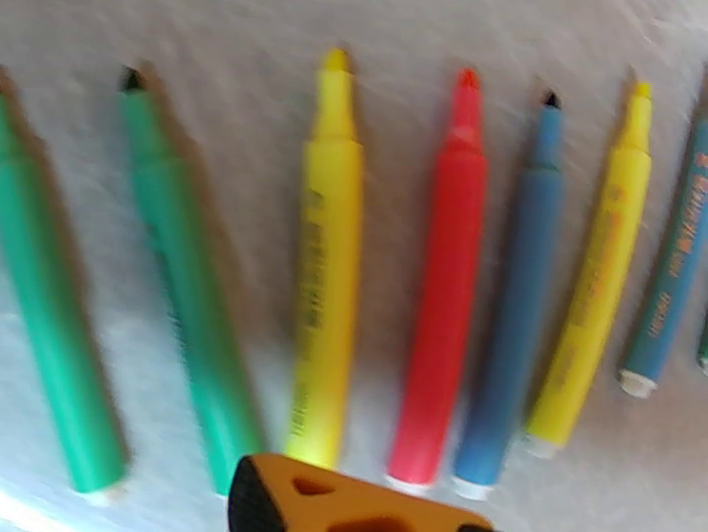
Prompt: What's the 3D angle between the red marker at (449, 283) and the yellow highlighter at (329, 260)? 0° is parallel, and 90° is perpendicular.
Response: 5 degrees

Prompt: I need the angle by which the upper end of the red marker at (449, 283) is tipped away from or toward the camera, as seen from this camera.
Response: 0 degrees

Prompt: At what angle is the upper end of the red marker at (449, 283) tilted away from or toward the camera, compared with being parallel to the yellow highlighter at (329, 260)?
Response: away by 2 degrees

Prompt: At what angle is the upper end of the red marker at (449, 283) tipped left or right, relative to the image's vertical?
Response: right by 8 degrees

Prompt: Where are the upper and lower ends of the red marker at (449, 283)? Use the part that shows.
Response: (464, 69) and (405, 492)

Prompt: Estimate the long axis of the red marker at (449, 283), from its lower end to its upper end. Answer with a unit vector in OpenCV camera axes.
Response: [0.12, -0.99, 0.01]

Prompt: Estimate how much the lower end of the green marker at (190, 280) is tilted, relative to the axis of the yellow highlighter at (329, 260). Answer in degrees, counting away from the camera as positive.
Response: 3

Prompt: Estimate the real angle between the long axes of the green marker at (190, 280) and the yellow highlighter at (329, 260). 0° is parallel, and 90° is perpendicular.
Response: 20 degrees

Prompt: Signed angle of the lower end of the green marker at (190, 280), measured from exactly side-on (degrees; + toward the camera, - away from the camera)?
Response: -6

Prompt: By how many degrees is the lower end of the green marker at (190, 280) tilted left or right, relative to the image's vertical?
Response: right by 16 degrees

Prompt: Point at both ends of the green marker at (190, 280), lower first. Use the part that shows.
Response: (245, 487) and (127, 70)

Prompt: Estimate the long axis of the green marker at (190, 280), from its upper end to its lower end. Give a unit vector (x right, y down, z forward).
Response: [0.28, 0.95, 0.15]

